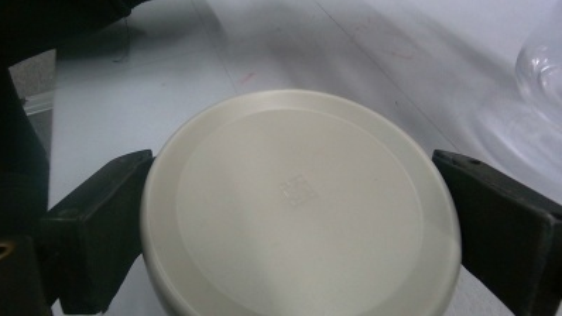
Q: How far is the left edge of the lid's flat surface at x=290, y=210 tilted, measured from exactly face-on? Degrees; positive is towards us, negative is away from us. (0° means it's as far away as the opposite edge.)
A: 8
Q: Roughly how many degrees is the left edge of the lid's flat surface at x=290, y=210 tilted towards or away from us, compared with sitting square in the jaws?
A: 2° towards
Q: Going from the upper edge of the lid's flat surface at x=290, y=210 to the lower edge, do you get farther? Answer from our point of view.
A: no
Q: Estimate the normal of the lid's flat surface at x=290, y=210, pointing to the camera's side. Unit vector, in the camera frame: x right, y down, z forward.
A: x=0.10, y=-0.58, z=-0.81
